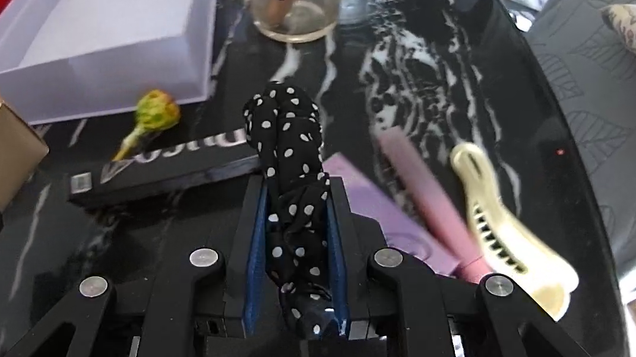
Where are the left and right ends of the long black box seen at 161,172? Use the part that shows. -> 68,198 and 254,144
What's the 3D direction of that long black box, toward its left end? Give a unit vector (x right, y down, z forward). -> x=-0.94, y=0.33, z=-0.13
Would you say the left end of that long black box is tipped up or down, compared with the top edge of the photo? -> down
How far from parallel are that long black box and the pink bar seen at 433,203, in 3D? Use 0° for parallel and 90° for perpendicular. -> 89°
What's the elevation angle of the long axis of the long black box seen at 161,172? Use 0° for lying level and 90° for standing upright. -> 2°
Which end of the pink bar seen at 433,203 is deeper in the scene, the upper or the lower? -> the upper end
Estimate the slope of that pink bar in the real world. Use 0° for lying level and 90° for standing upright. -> 3°
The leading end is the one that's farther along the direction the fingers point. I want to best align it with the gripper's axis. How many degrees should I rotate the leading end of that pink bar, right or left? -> turn it right by 21°
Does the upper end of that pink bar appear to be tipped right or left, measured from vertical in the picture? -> left
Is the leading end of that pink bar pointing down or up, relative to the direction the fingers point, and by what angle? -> up by 28°
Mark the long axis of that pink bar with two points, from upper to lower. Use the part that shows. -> 385,128 and 480,279
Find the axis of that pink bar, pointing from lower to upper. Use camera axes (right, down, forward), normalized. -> x=-0.36, y=-0.78, z=0.51
